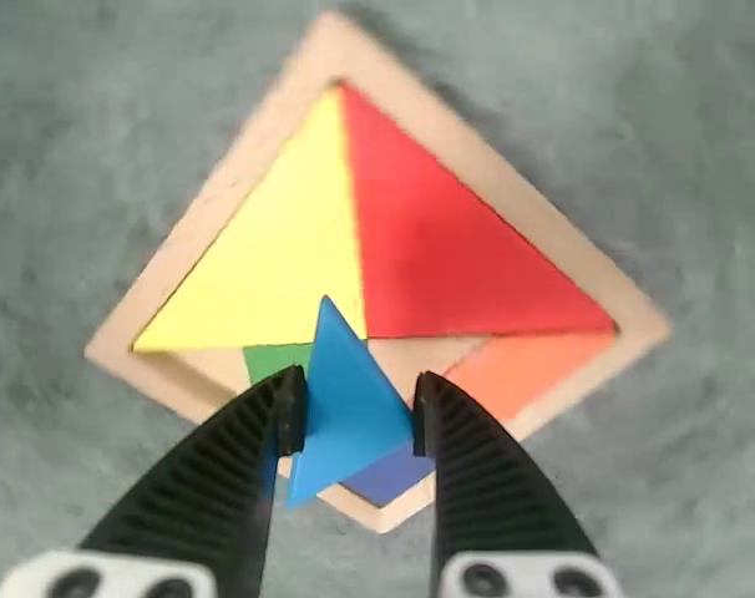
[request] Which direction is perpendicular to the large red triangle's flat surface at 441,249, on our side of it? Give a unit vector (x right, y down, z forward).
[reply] [-0.07, 0.47, -0.88]
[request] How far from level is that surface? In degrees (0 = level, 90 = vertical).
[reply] 3 degrees
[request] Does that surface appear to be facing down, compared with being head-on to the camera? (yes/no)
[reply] Yes
